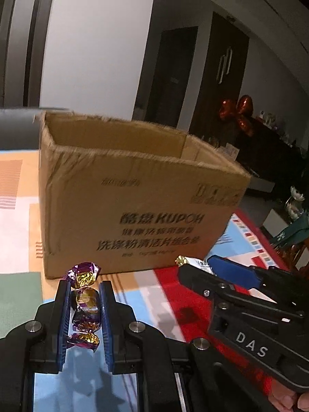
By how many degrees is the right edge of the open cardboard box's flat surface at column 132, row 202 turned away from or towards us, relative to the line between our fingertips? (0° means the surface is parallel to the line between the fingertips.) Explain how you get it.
Normal (right, down, forward): [0.42, 0.60, -0.69]
Line between the fingertips: [0.94, 0.03, 0.33]
Result: away from us by 10 degrees

